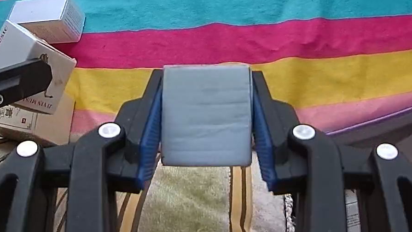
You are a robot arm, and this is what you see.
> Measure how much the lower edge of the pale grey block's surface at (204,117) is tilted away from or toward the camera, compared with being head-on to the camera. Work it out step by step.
Normal (right, down, forward): [-0.11, 0.01, -0.99]
Result: Away by 1 degree.
